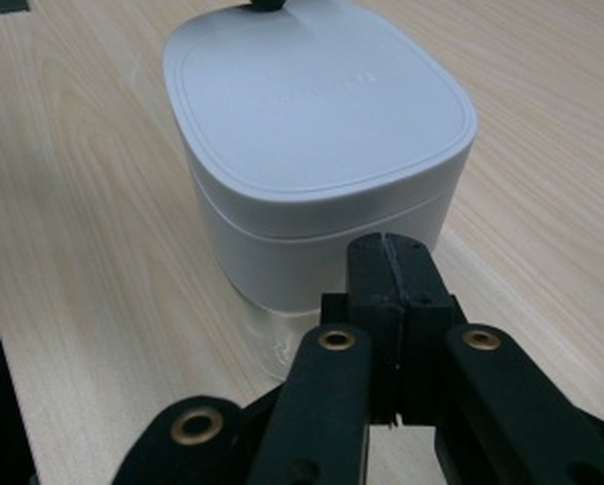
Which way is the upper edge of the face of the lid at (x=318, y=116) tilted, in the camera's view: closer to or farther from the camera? Farther.
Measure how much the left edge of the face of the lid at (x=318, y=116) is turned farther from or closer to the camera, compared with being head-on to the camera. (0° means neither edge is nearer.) 0 degrees.
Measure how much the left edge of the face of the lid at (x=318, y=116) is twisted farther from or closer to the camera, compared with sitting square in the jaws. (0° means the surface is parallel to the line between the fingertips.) Closer by 2 degrees.
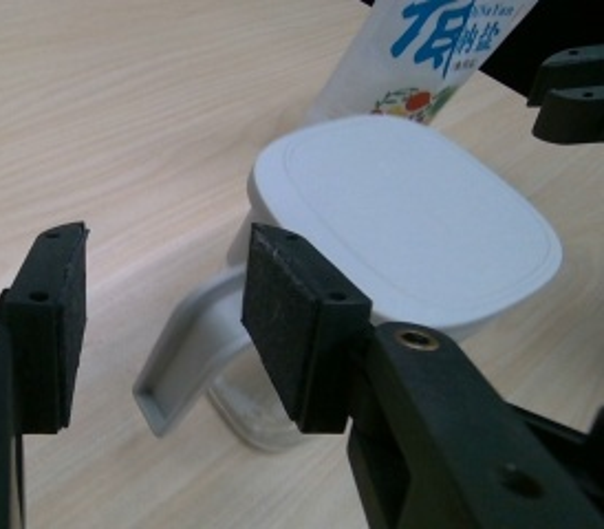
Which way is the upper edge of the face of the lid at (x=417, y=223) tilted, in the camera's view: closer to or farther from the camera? Farther.
